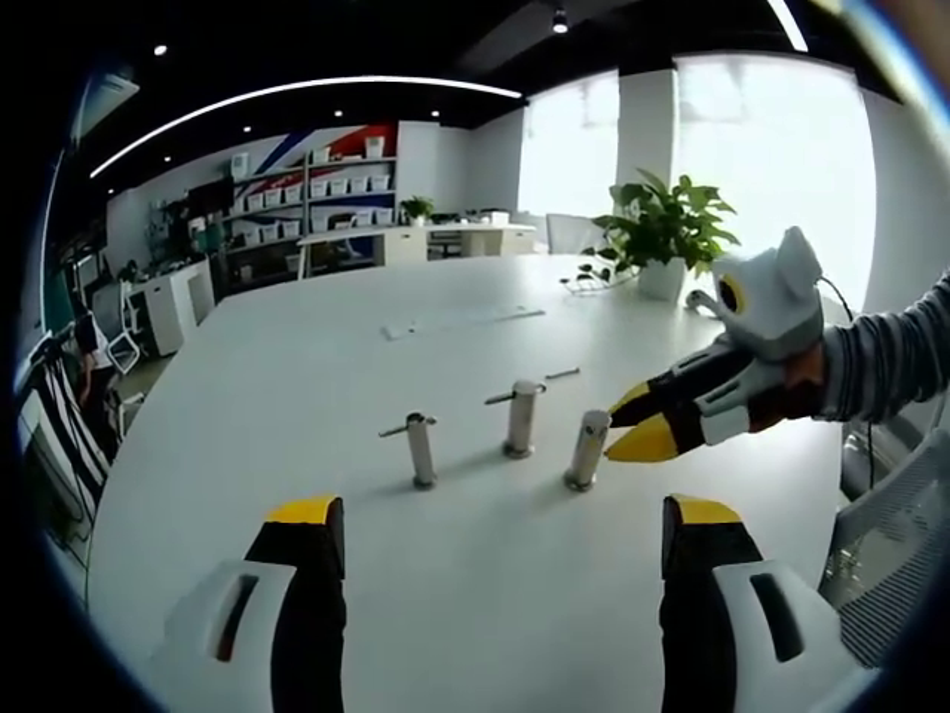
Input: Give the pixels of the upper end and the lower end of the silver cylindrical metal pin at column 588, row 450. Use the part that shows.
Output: column 599, row 410 and column 575, row 491
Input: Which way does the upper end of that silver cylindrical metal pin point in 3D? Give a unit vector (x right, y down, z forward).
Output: x=0.00, y=-0.89, z=-0.45
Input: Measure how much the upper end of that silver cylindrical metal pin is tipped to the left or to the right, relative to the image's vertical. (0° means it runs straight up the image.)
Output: Right by 16°.
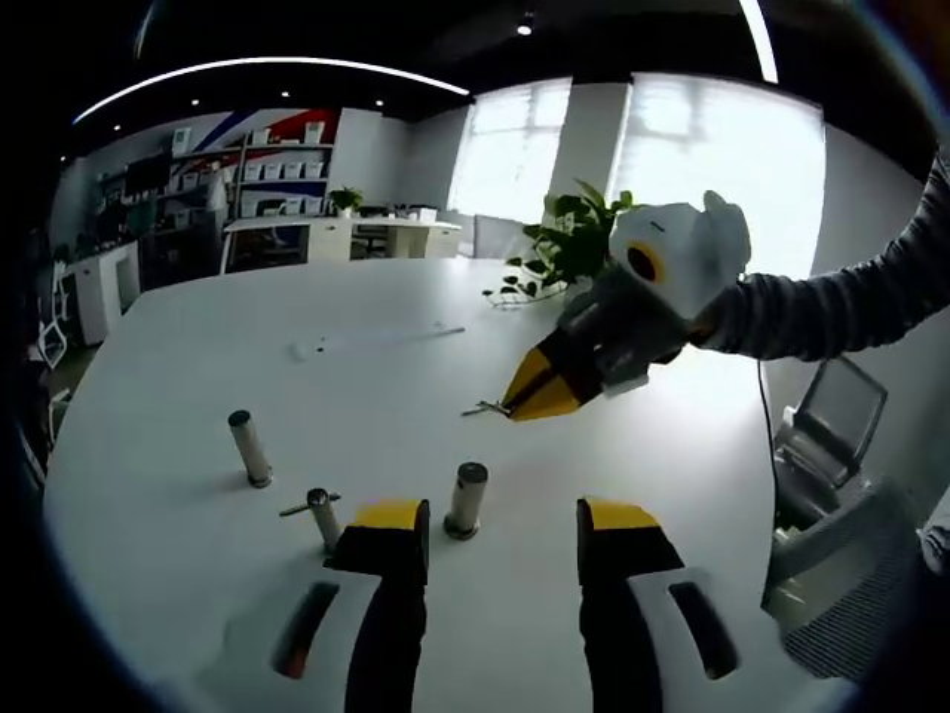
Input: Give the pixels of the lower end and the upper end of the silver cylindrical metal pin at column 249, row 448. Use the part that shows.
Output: column 265, row 485 and column 236, row 411
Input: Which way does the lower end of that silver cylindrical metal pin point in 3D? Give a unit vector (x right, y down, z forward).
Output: x=-0.13, y=0.89, z=0.43
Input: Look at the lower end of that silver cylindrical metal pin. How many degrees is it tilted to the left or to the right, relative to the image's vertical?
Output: Right by 21°.
